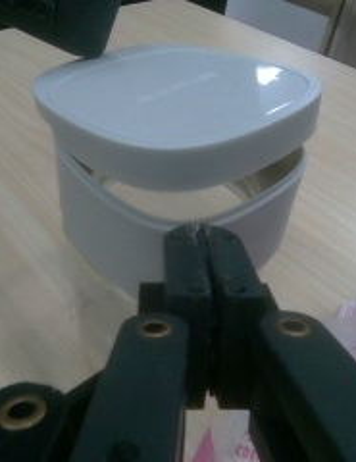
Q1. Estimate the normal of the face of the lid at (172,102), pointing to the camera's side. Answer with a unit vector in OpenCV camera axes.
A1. [0.04, -0.74, -0.67]

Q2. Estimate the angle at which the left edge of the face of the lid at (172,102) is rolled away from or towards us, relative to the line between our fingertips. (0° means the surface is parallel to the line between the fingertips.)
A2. 0 deg

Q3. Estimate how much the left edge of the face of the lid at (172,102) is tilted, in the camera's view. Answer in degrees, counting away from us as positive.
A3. -4

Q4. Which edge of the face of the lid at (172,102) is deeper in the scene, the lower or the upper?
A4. the upper edge

